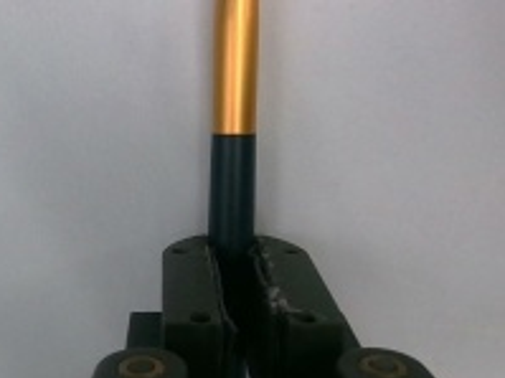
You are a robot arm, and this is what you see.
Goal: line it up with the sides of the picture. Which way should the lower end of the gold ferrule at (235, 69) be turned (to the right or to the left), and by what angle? Turn it to the right by 2°.
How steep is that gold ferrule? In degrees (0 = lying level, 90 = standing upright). 2°.
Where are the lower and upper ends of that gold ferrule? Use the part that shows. (234, 133) and (237, 1)
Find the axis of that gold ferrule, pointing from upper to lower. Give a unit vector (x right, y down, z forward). (-0.03, 1.00, 0.08)
